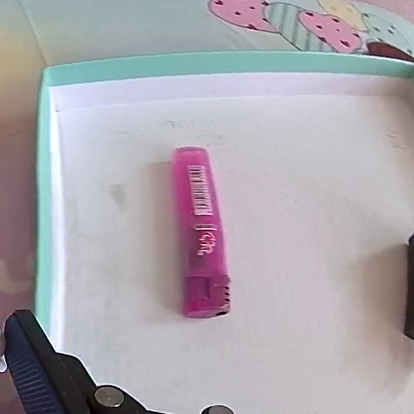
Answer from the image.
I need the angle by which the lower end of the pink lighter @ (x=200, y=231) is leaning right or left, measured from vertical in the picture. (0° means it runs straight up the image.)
Right by 8°
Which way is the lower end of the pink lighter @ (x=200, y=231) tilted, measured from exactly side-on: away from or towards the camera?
Towards the camera
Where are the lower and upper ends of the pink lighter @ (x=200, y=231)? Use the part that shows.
(x=207, y=318) and (x=185, y=146)
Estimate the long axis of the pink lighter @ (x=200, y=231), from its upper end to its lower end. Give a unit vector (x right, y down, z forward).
[0.17, 0.85, -0.51]
